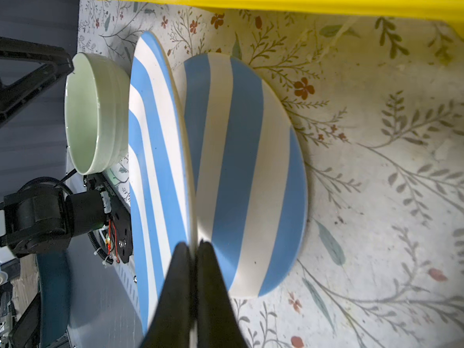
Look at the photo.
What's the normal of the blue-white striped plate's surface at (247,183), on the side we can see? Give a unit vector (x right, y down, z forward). [-0.69, 0.18, -0.70]
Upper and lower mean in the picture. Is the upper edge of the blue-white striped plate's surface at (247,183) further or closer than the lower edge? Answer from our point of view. Closer.
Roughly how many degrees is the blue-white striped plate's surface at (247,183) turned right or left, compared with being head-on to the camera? Left by 42 degrees.
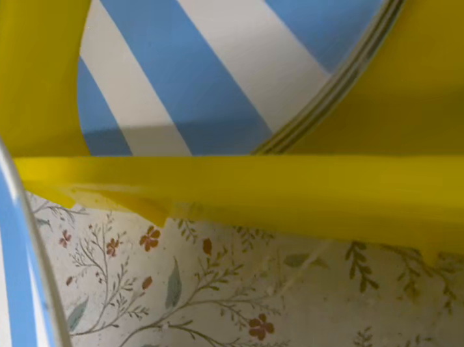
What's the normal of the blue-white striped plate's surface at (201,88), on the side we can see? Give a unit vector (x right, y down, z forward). [-0.48, -0.41, -0.77]
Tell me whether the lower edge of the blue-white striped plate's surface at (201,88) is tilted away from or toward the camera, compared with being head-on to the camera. Toward.
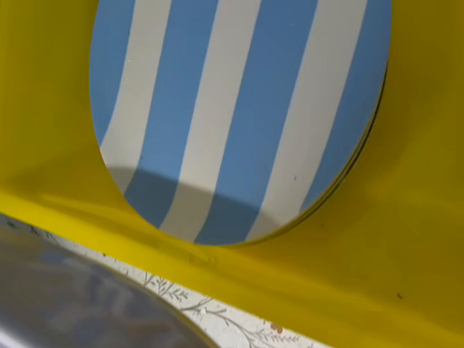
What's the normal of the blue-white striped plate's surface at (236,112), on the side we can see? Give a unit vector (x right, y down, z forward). [-0.52, -0.24, -0.82]
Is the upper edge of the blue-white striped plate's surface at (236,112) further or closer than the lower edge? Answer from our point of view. Further.
